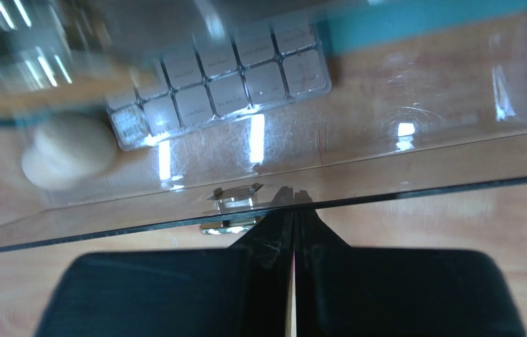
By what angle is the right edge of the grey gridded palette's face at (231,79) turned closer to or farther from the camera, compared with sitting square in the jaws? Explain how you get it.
Normal (right, down, forward): x=-0.18, y=0.27, z=-0.95
Line between the fingertips: x=0.99, y=-0.01, z=-0.12
Result: 4° closer
